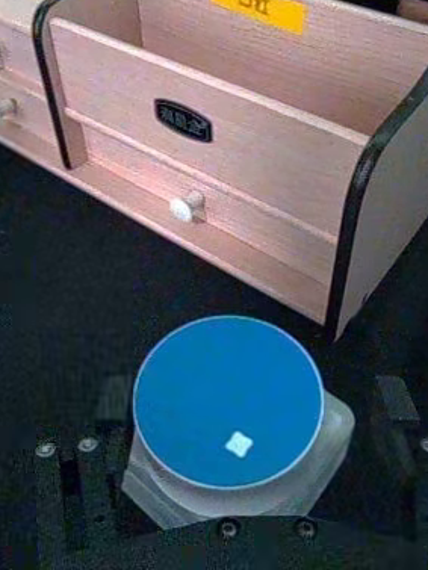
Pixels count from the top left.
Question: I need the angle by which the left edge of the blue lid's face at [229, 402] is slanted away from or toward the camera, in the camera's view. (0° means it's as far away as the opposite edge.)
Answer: 1 degree away

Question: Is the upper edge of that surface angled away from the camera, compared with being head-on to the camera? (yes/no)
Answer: yes

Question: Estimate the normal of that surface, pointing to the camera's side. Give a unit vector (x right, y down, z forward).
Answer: [-0.04, -0.63, -0.78]

